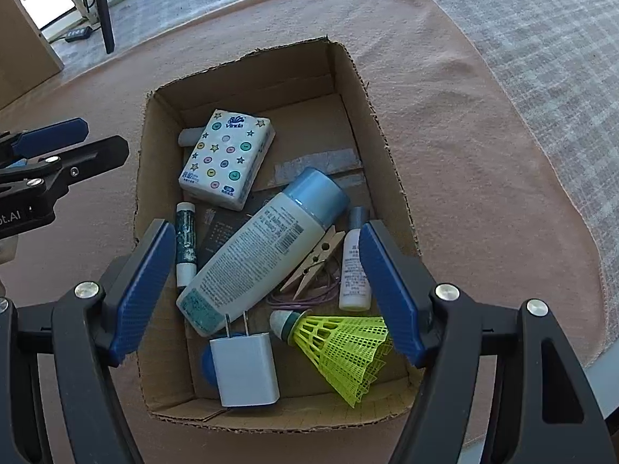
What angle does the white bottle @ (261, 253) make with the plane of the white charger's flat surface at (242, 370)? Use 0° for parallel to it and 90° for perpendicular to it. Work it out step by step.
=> Ends: left (187, 322); right (331, 180)
Axis, right to left (right, down, forward): [-0.68, 0.73, -0.08]
Other normal: [-0.12, -0.22, -0.97]
Result: 0 degrees.
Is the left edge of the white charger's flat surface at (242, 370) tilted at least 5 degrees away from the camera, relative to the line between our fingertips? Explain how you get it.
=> Normal (right, down, forward): [-0.12, -0.22, -0.97]
Line between the fingertips: [0.99, -0.02, 0.13]
Result: Yes.
